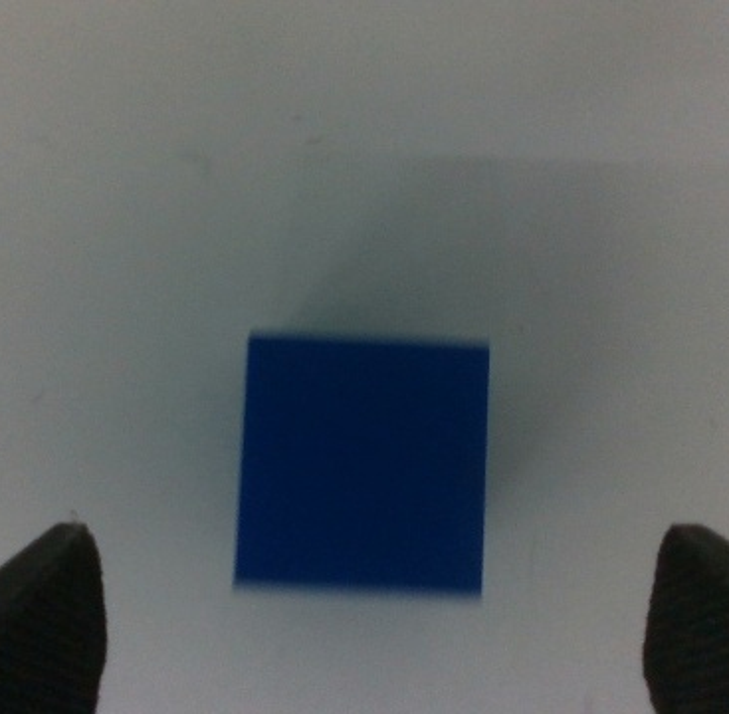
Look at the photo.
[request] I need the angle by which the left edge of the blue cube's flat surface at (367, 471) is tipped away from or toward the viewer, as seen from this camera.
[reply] Toward by 3 degrees.
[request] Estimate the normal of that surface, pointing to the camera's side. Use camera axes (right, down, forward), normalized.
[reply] [0.05, -0.11, -0.99]
